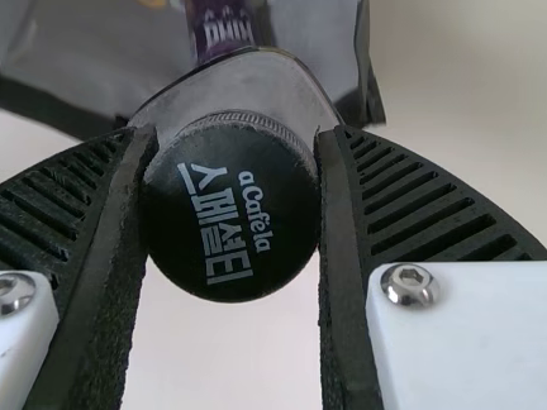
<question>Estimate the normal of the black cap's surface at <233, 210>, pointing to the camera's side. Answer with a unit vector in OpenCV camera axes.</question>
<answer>(-0.01, 0.35, -0.94)</answer>
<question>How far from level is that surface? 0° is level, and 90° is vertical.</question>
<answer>33 degrees</answer>
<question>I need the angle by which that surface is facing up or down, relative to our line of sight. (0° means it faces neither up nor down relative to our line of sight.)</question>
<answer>down by 21 degrees</answer>
